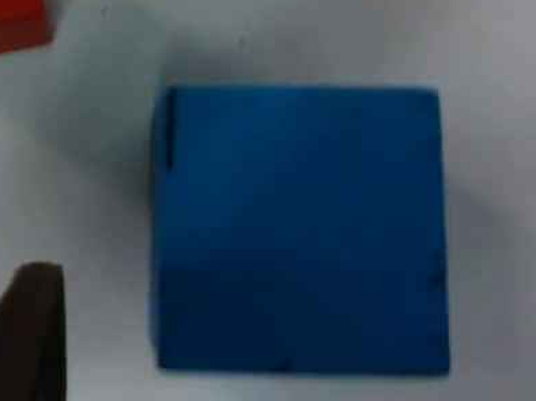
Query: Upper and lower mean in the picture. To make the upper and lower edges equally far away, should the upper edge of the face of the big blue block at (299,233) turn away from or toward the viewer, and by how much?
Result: Turn it 3° toward the viewer
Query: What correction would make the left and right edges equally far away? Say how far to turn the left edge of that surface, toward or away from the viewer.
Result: Turn it 14° away from the viewer
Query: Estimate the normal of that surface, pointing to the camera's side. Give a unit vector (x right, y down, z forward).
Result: [0.21, -0.08, -0.98]
